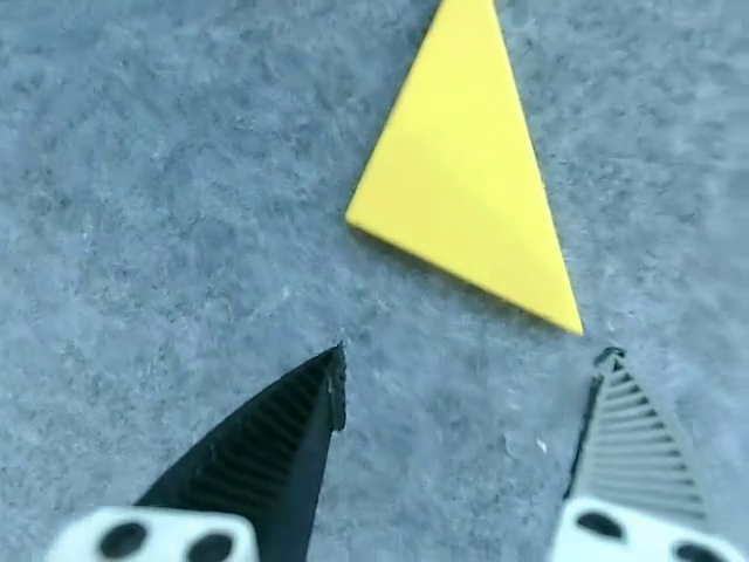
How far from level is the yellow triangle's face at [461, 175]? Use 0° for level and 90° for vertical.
2°
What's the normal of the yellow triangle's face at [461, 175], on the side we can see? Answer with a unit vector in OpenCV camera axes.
(-0.11, 0.24, -0.97)
